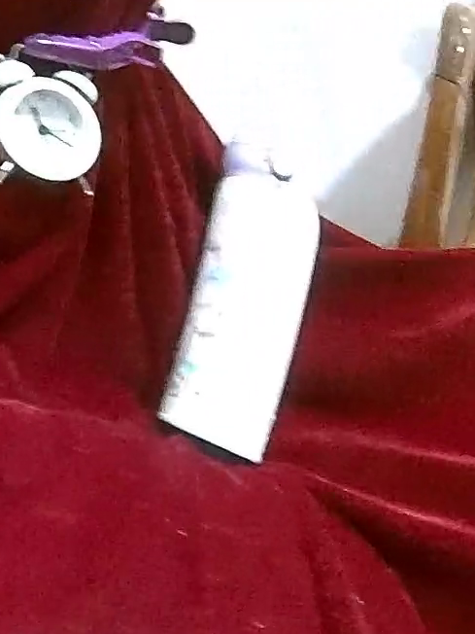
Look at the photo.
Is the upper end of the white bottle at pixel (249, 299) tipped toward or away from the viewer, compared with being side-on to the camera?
Away from the viewer.
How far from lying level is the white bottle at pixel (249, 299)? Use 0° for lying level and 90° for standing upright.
61°.
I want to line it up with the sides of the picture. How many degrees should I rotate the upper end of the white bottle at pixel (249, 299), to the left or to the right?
Turn it 13° to the left.
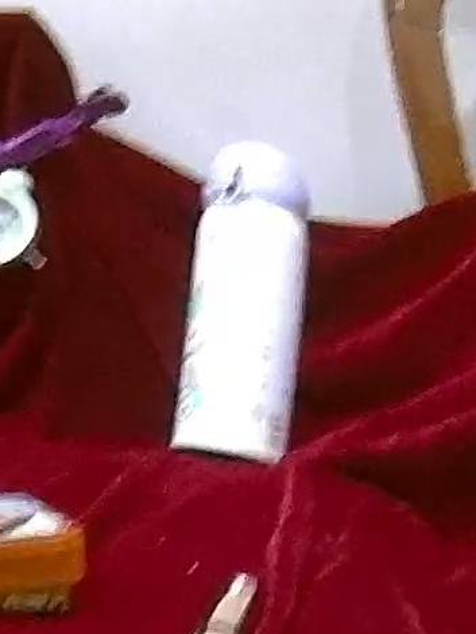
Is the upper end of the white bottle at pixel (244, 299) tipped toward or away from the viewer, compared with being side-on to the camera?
Away from the viewer.
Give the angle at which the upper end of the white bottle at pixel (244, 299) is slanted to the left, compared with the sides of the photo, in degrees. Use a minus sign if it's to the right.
-5
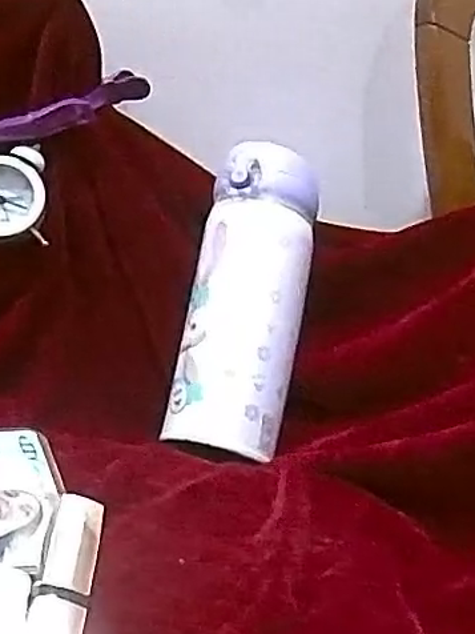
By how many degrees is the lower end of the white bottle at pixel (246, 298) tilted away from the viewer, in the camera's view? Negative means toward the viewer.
-20
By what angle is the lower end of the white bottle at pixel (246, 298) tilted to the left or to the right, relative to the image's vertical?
10° to the left.
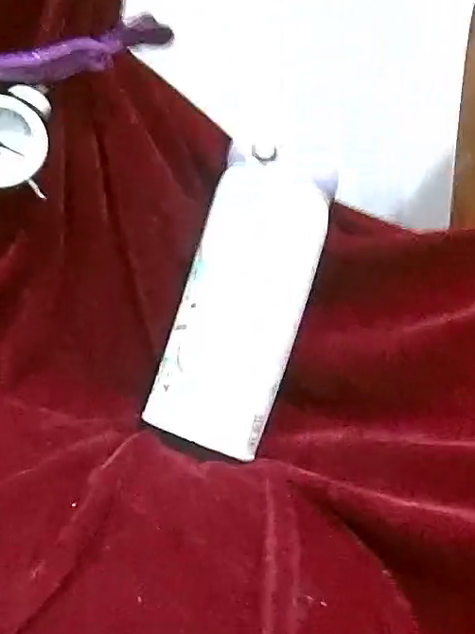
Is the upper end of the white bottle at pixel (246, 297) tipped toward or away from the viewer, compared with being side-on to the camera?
Away from the viewer.
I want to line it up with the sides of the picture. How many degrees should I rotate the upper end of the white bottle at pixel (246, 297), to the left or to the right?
Turn it 16° to the left.
